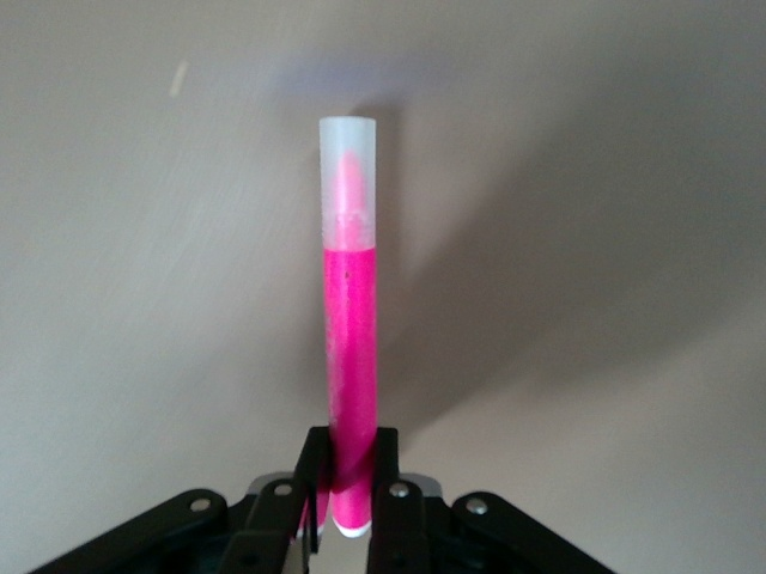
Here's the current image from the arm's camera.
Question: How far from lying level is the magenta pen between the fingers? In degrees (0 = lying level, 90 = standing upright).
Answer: 7°.

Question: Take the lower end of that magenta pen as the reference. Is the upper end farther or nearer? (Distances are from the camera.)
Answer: Nearer.

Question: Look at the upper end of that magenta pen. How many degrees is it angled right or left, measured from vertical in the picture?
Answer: Left by 1°.

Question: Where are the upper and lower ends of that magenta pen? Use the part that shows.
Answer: [347, 117] and [354, 536]

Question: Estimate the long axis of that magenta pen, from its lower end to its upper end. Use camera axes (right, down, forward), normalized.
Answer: [0.00, -0.97, -0.22]

